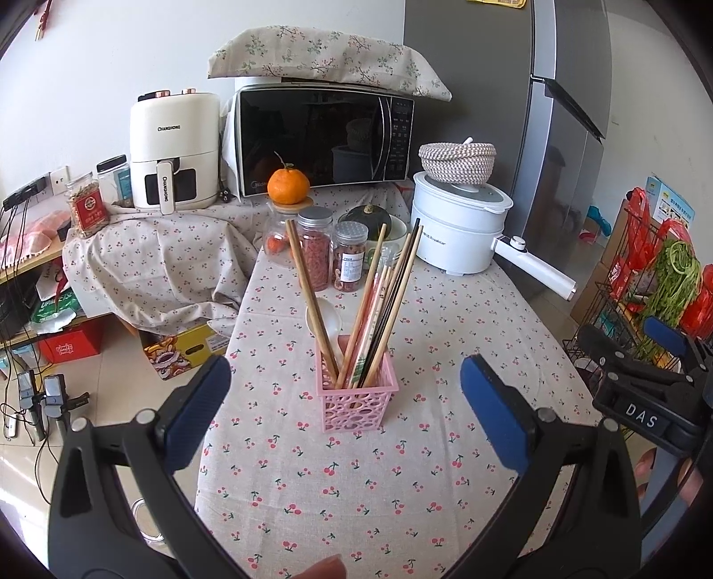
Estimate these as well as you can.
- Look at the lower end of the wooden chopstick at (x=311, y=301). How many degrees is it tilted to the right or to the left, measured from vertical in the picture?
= right by 17 degrees
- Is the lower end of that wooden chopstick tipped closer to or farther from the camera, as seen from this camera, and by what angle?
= farther by 25 degrees
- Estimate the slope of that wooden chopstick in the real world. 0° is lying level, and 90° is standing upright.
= 68 degrees
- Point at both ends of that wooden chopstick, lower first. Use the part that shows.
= (x=336, y=382) and (x=288, y=219)
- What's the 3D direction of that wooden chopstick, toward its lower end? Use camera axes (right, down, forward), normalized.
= (0.20, 0.90, 0.38)
